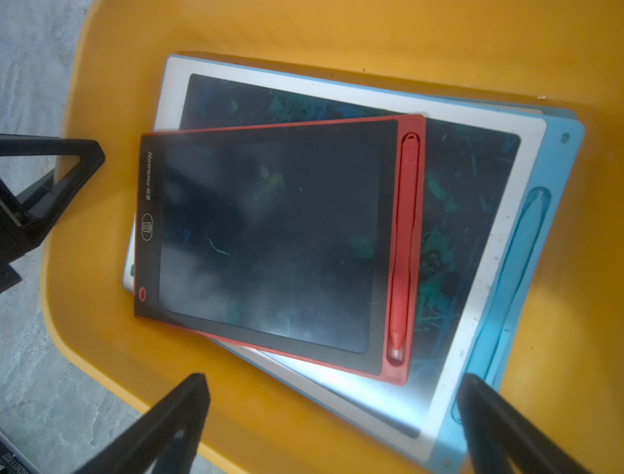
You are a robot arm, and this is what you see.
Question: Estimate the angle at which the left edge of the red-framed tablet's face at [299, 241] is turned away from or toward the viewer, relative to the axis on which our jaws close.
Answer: away from the viewer by 17°

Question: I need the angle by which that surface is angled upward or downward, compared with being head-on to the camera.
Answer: downward by 5°

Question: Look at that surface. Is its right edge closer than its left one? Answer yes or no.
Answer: yes

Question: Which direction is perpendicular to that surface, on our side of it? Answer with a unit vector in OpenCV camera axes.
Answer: [-0.38, 0.07, -0.92]

